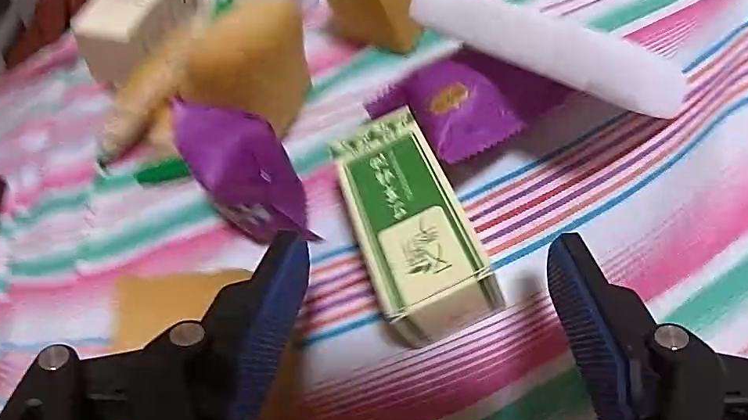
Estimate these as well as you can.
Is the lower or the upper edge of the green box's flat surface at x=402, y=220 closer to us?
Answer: Lower.
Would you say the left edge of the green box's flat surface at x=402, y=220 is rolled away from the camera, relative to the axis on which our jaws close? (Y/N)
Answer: Y
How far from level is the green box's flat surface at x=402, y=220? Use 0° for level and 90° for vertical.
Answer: 1 deg.
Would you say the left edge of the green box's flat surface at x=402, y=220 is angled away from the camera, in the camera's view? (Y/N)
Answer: Y
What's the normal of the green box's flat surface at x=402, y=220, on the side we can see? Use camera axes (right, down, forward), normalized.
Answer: [-0.34, -0.50, -0.79]
